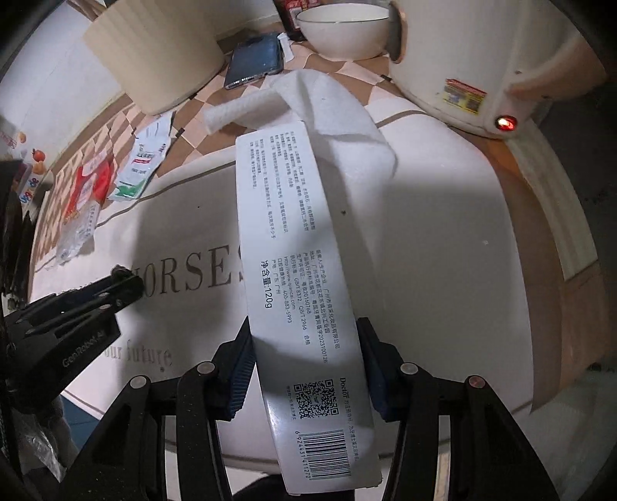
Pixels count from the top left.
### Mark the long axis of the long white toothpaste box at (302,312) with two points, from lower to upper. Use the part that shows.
(338,494) and (272,125)

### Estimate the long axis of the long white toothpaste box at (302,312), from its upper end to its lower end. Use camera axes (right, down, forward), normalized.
x=0.18, y=0.92, z=-0.36

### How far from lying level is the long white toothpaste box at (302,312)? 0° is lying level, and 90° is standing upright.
2°

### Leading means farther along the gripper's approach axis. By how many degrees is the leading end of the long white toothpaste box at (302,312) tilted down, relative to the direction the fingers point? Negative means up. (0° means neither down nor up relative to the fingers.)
-56

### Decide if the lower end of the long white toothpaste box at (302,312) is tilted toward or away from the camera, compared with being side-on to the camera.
Toward the camera

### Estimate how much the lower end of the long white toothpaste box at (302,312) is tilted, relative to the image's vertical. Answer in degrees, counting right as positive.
10

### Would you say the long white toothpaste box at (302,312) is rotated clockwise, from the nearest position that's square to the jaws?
No

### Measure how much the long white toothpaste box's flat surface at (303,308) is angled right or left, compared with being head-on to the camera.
3° left

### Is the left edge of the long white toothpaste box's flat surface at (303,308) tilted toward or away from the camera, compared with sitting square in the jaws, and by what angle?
2° away from the camera

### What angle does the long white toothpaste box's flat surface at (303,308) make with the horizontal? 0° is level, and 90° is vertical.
11°

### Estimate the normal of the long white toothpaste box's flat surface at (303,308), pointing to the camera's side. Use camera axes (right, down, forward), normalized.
x=-0.03, y=-0.36, z=-0.93

